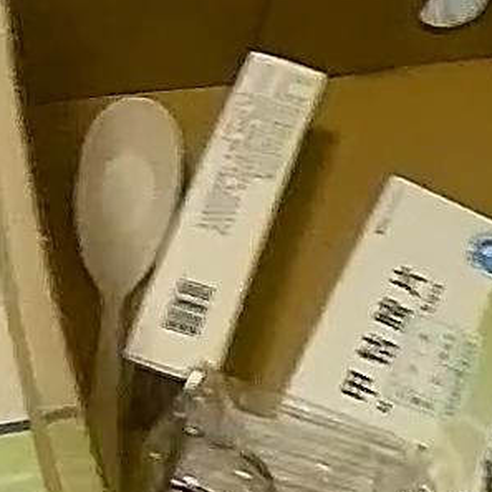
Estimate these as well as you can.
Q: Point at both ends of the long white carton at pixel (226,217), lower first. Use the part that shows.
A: (173,379) and (285,58)
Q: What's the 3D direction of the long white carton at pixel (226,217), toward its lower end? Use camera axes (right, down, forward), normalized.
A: [-0.25, 0.76, -0.60]
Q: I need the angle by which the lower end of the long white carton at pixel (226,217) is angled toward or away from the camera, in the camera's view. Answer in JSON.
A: {"direction": "toward", "degrees": 38}
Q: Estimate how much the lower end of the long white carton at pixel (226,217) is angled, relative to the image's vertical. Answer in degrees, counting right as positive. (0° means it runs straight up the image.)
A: -19
